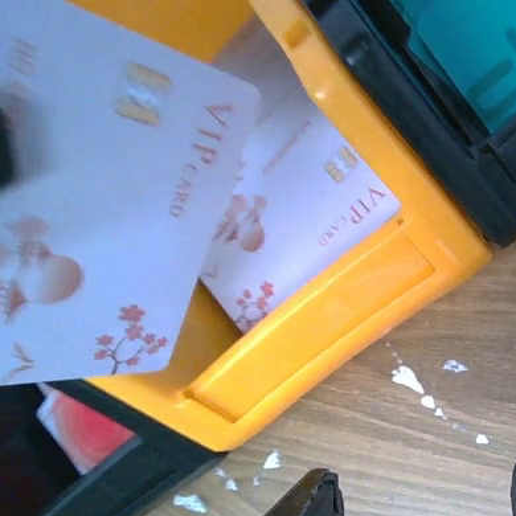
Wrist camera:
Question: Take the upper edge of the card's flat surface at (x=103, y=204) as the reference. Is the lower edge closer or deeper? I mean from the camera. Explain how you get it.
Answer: Normal (right, down, forward): (0.54, 0.45, -0.72)
Result: Deeper

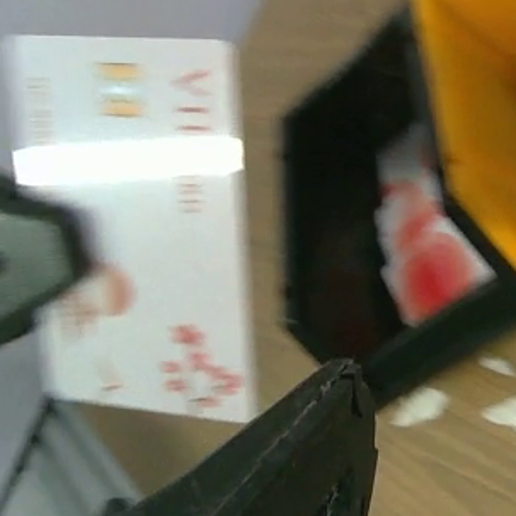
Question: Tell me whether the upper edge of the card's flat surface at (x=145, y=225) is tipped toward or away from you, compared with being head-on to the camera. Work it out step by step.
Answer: Normal (right, down, forward): (-0.56, 0.24, -0.79)
Result: Toward me

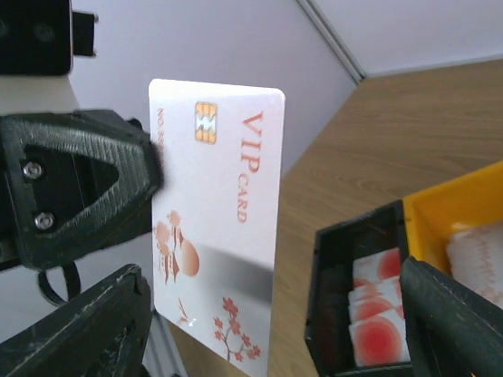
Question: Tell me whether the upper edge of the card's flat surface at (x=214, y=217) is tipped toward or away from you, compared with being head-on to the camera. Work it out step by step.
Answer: Normal (right, down, forward): (-0.63, 0.23, -0.74)
Result: Toward me

